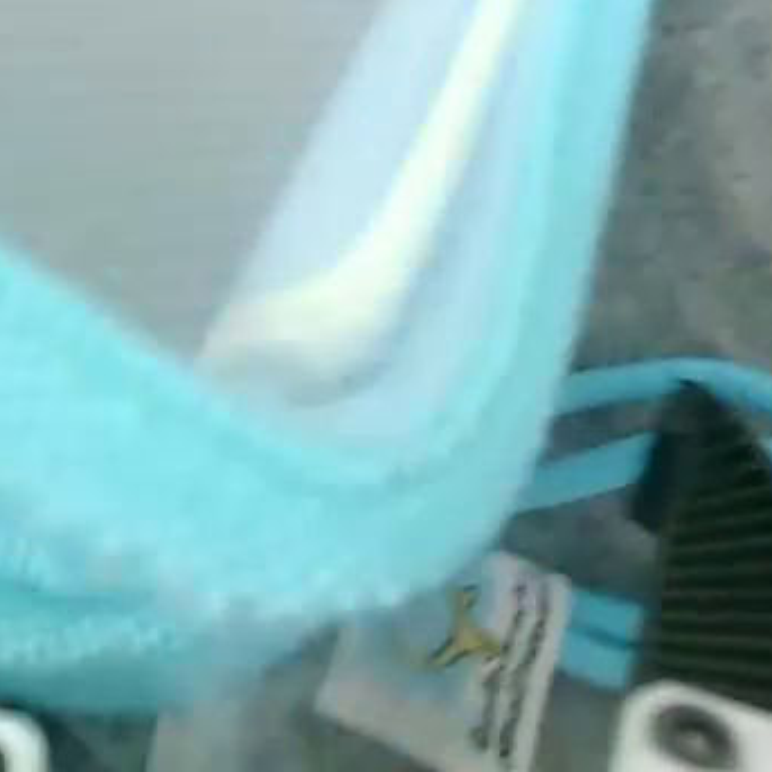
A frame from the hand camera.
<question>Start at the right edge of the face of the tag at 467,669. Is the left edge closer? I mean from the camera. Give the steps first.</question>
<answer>Normal (right, down, forward): (0.14, -0.08, -0.99)
Result: yes</answer>
